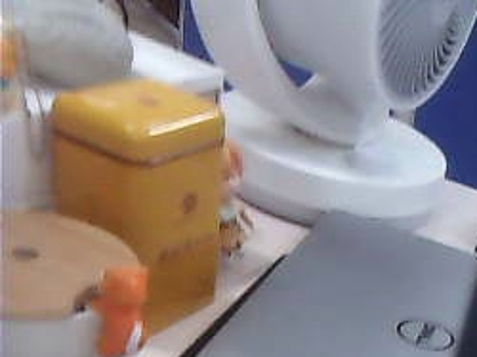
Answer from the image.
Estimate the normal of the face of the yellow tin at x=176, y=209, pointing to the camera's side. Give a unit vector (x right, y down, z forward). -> [0.79, 0.32, -0.52]
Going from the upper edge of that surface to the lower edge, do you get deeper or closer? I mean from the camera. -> Deeper.
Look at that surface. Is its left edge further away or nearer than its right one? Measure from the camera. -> Nearer.
